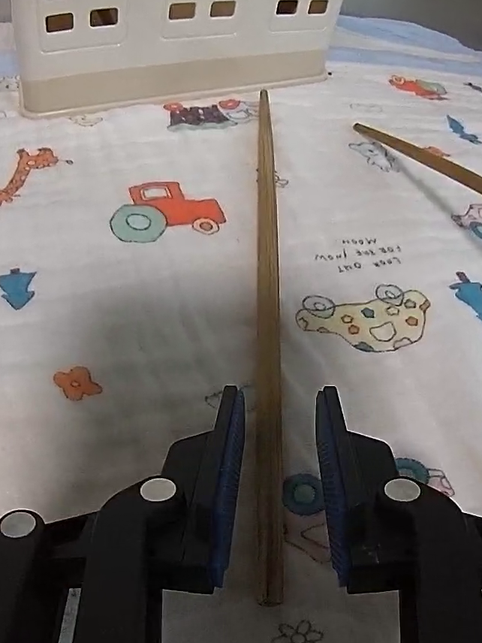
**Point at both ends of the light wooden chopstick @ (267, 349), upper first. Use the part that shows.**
(266, 90) and (272, 605)

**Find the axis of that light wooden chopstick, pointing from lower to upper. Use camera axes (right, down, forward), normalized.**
x=0.03, y=-0.84, z=0.54

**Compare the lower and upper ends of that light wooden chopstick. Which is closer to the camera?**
lower

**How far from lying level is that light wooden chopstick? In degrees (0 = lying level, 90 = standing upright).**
1 degree

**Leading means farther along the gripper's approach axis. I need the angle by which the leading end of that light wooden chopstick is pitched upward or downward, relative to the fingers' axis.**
37 degrees up

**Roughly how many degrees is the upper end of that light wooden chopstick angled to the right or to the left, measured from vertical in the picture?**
1 degree left

